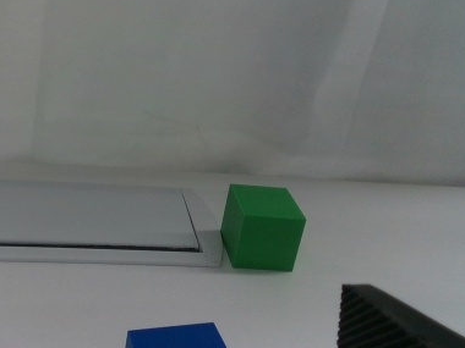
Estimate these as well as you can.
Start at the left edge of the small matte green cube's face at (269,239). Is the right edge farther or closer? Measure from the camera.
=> Farther
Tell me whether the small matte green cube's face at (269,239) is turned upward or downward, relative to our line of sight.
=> Down
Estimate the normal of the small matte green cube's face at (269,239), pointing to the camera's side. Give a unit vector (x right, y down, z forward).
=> [0.21, 0.48, -0.85]
